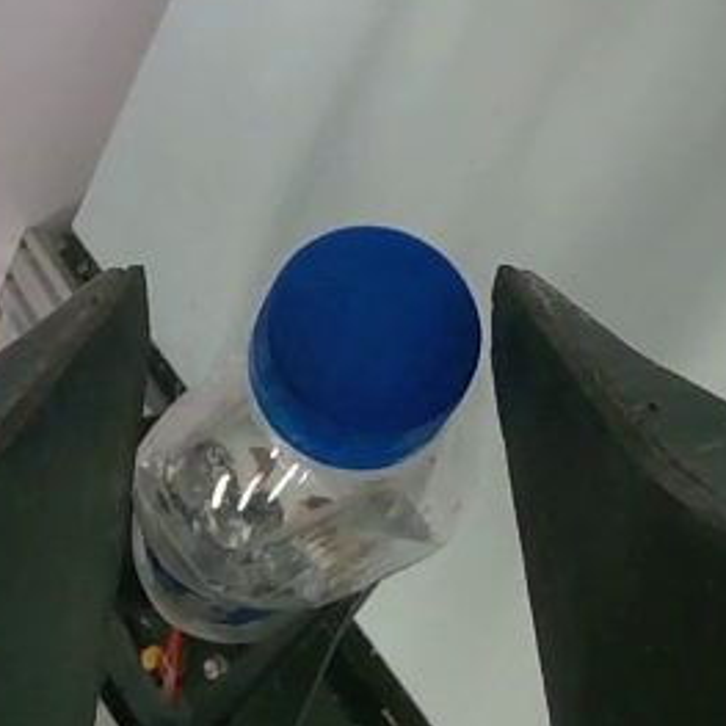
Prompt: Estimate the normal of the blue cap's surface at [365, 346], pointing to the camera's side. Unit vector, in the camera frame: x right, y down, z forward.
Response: (0.04, -0.18, -0.98)

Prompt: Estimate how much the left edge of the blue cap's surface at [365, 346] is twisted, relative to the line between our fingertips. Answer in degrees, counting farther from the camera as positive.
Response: -1

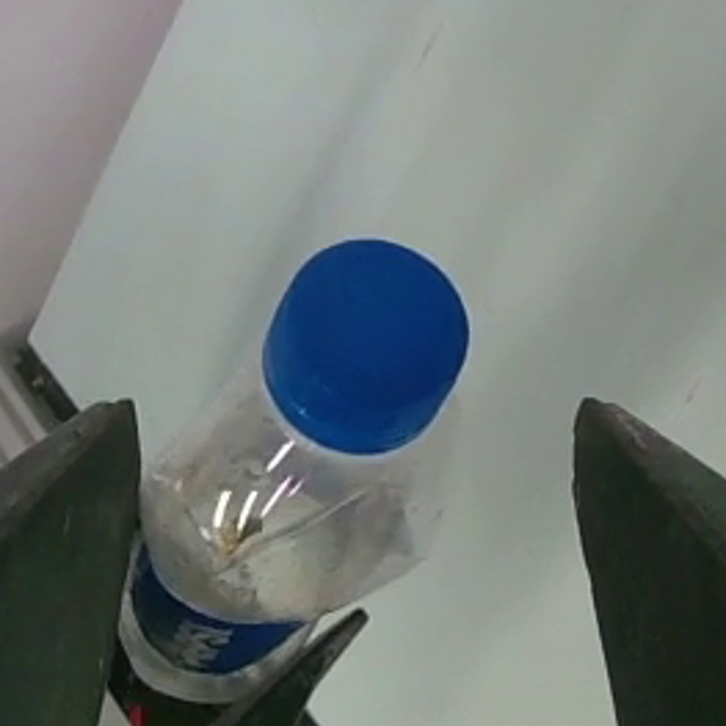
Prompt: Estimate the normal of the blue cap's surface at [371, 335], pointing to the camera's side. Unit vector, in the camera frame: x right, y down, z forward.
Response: (0.09, -0.37, -0.93)

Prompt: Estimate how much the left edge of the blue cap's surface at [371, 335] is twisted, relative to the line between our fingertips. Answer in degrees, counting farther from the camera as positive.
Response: -6

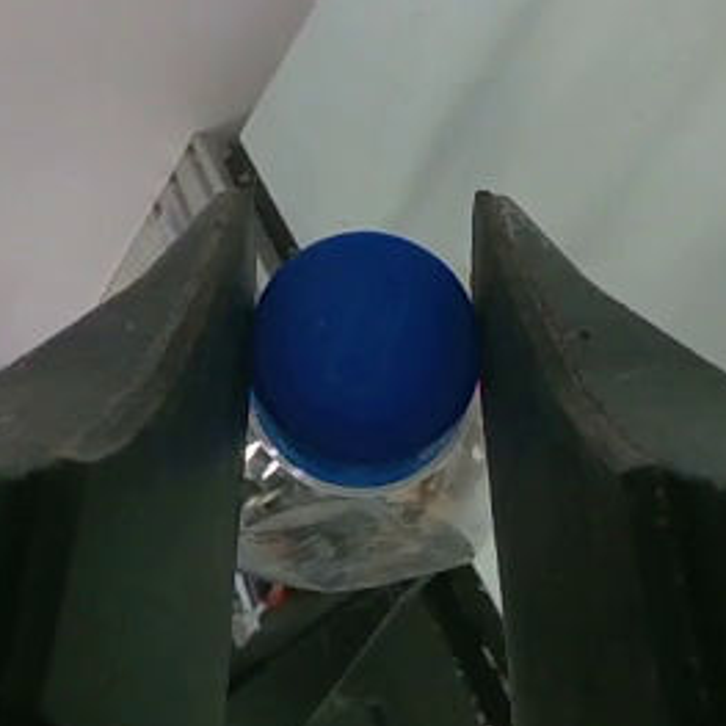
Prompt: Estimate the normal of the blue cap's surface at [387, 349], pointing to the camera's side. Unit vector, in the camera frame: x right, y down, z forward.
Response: (0.00, -0.32, -0.95)

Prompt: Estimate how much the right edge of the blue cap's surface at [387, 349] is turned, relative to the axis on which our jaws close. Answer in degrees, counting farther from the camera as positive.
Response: 1

